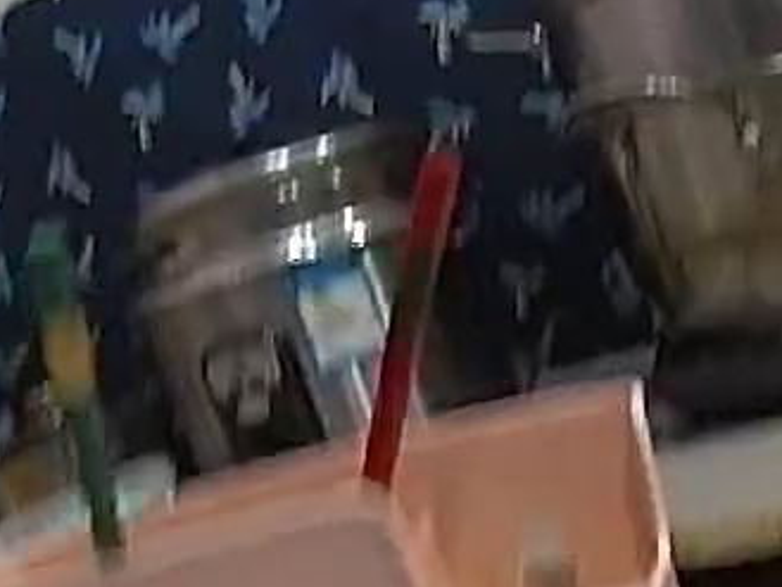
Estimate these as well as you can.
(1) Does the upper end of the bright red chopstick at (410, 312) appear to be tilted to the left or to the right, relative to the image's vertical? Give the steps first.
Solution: Ends: upper (449, 140); lower (374, 486)
Result: right
